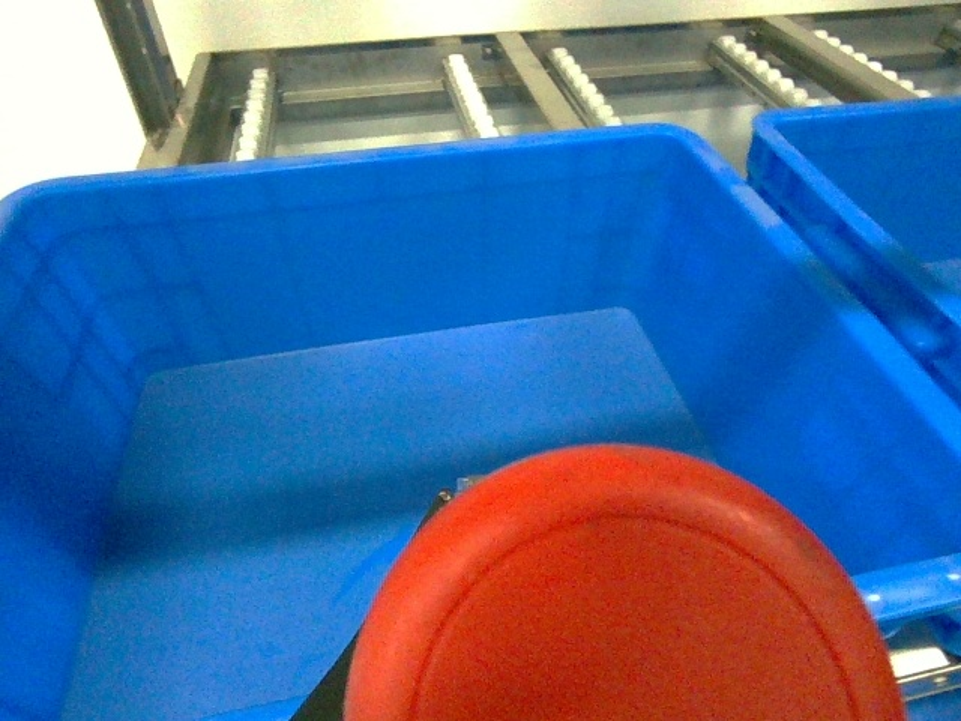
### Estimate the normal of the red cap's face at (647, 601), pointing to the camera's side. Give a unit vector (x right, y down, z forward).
[-0.03, -0.29, -0.96]

